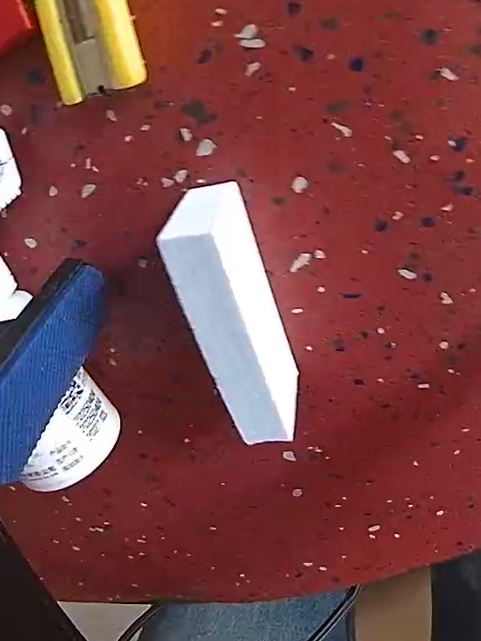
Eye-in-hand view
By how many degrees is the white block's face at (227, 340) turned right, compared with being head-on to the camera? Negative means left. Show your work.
Normal (right, down, forward): (-0.18, 0.55, -0.81)
Result: -14
